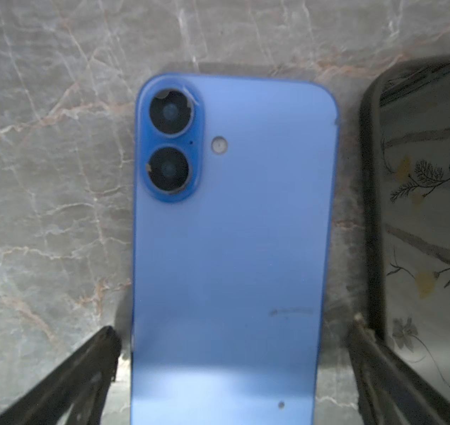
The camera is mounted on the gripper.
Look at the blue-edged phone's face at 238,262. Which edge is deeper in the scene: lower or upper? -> lower
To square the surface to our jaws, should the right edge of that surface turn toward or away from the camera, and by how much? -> 0 degrees
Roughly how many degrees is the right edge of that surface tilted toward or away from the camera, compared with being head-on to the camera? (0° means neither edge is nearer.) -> away by 3 degrees
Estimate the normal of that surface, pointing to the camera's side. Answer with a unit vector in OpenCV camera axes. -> (-0.01, 0.13, -0.99)
